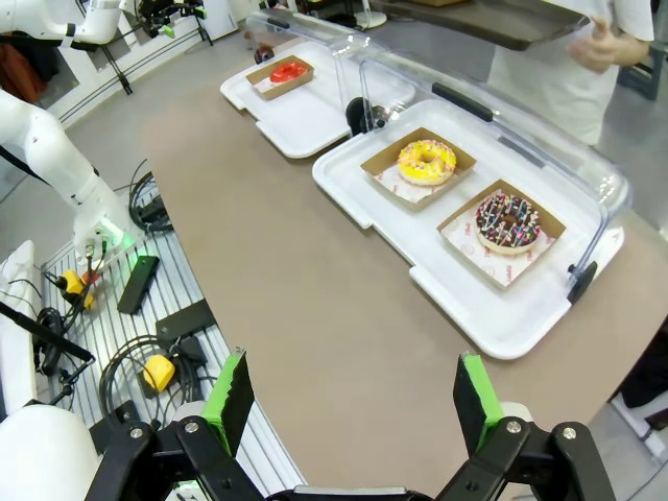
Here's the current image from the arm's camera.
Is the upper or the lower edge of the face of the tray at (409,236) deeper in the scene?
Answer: Upper.
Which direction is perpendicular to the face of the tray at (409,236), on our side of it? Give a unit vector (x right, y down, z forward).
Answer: x=-0.21, y=-0.56, z=-0.80
